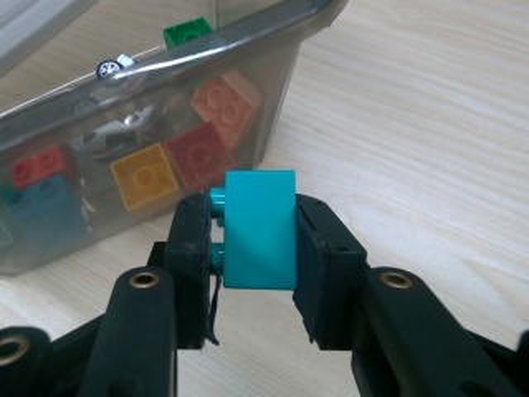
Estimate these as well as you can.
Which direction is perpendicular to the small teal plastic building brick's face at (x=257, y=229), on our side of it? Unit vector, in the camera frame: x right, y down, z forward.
(0.09, -0.27, -0.96)
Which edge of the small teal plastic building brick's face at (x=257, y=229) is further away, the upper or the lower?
the upper edge
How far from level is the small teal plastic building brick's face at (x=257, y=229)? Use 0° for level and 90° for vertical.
7 deg
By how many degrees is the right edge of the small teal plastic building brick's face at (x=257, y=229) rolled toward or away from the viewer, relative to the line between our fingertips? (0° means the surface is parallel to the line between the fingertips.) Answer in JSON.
{"direction": "toward", "degrees": 3}
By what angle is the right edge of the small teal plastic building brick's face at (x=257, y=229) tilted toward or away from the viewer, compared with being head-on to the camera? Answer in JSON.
{"direction": "away", "degrees": 4}
